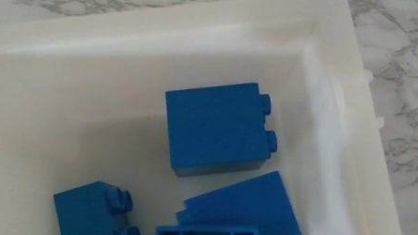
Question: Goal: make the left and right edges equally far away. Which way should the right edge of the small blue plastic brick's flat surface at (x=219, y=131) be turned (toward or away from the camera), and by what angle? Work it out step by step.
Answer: Normal (right, down, forward): x=0.00, y=-0.22, z=-0.98
Result: Turn it toward the camera by 2 deg

